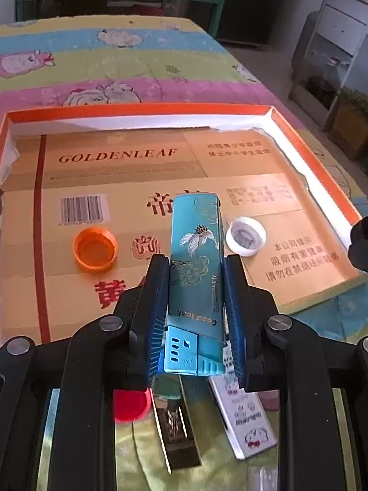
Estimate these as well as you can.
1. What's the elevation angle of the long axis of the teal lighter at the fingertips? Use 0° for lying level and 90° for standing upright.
9°.
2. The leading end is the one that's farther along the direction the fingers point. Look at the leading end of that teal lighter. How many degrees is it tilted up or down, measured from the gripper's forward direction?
Up by 38°.
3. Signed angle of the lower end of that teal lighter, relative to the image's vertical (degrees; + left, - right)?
0
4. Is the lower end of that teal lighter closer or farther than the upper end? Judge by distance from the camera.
Closer.
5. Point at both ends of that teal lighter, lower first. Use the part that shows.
<196, 375> and <196, 193>
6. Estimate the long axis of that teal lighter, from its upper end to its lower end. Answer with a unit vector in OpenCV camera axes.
[-0.02, 0.90, -0.43]
